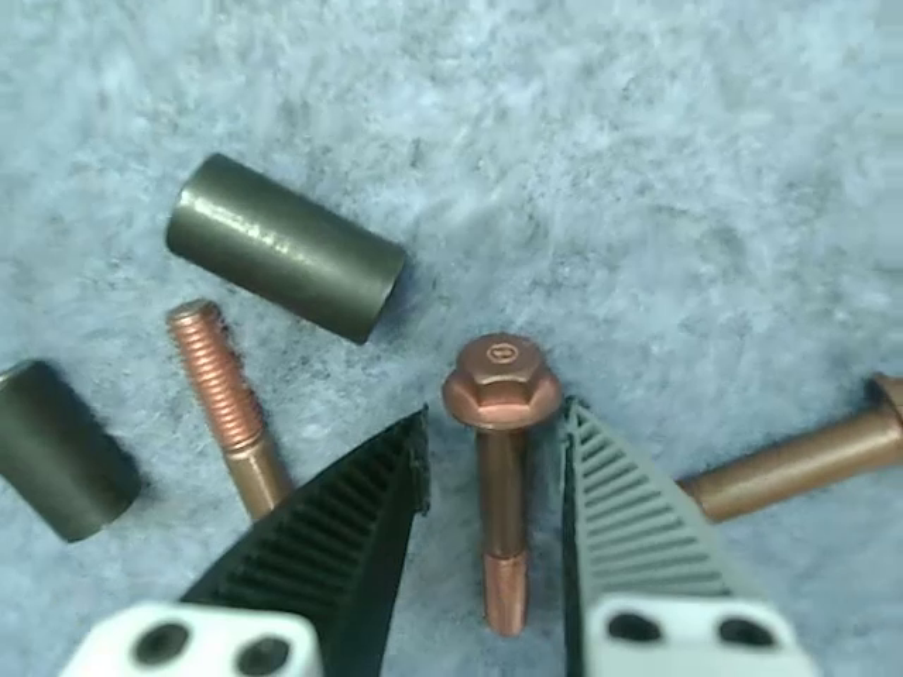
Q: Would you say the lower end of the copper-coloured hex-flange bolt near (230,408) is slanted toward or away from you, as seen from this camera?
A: Away.
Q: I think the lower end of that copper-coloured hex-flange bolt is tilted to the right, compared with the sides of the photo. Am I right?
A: Yes.
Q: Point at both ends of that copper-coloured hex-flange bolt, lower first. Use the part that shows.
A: (275,510) and (183,304)
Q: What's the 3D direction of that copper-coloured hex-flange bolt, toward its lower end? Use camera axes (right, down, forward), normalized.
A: [0.26, 0.89, 0.37]
